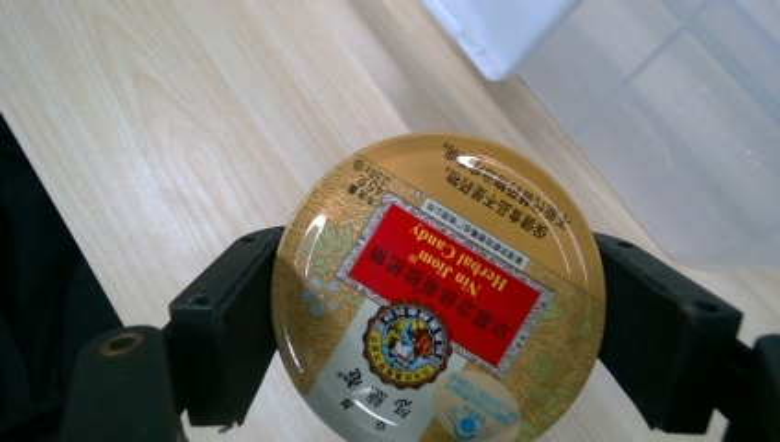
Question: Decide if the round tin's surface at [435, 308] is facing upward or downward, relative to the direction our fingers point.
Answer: up

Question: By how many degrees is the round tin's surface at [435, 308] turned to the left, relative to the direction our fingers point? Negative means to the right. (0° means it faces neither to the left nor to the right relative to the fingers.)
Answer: 3

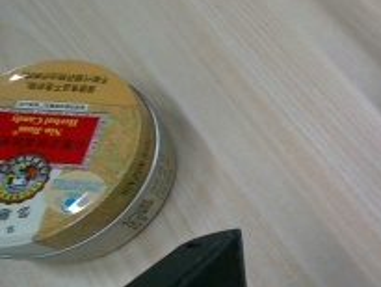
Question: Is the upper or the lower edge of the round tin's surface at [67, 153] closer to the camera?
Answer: lower

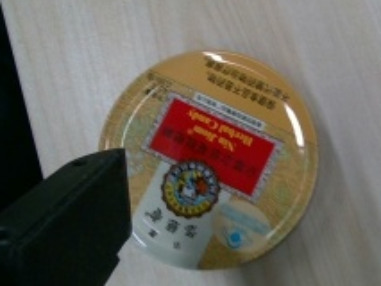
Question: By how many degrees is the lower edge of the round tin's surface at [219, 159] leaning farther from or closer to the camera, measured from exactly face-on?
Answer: closer by 6°

